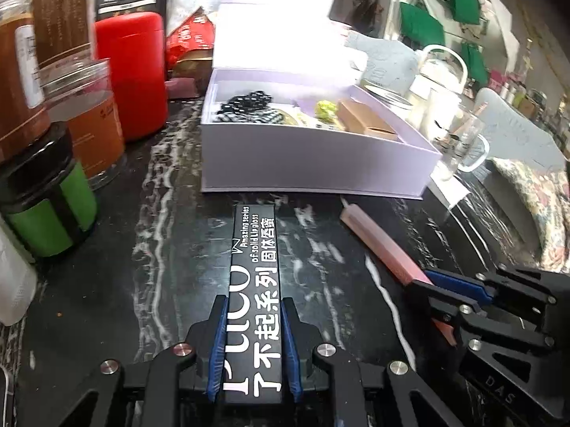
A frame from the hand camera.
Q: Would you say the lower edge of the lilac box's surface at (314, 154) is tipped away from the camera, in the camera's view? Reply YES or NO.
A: YES
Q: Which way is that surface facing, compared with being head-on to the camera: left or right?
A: Right
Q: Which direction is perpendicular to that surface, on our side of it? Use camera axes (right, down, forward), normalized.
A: x=0.19, y=0.67, z=-0.72
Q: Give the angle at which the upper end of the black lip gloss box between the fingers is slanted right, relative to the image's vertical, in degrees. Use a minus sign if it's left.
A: 1
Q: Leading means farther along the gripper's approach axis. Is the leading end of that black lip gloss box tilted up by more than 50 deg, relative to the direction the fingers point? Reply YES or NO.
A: NO
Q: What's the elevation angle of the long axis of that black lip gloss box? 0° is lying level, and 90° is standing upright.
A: 1 deg
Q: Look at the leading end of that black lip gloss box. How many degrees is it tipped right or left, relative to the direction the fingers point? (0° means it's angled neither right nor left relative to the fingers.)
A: 1 deg right
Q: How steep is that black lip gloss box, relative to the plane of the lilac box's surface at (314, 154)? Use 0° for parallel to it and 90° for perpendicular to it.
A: 83 deg
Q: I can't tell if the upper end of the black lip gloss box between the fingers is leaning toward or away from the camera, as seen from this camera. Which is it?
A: Away
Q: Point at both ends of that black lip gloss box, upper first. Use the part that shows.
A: (254, 204) and (251, 404)
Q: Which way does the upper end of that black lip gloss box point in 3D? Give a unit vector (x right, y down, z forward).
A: x=-0.08, y=-0.70, z=0.71
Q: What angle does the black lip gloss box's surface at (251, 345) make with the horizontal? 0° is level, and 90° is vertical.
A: 4 deg
